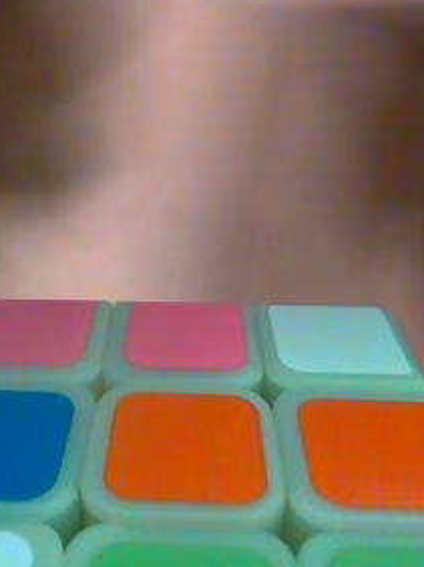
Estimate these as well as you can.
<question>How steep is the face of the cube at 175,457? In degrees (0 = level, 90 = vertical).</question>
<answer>74 deg.</answer>
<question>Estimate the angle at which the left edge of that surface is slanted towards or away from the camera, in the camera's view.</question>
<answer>1 deg towards.</answer>
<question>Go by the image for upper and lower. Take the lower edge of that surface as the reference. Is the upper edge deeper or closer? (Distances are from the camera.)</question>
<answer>Deeper.</answer>
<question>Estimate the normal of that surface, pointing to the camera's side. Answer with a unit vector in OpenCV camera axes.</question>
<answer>(0.04, -0.83, -0.55)</answer>
